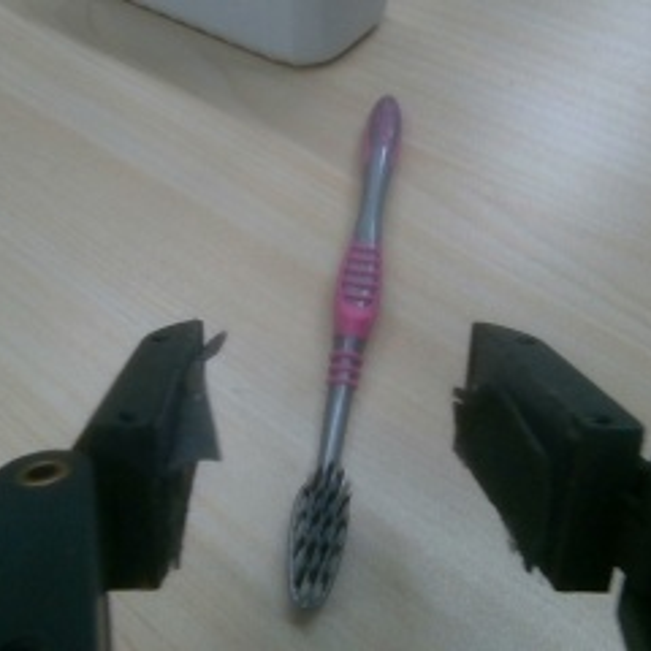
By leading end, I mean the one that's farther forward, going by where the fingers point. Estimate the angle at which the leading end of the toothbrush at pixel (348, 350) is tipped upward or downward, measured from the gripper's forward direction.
Up by 40°
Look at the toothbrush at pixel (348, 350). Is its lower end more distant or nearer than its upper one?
Nearer
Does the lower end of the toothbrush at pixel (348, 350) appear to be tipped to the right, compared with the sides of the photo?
No
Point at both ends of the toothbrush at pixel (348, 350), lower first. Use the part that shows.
(307, 609) and (388, 96)
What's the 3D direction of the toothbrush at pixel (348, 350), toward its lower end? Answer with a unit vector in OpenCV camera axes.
(-0.15, 0.83, -0.53)
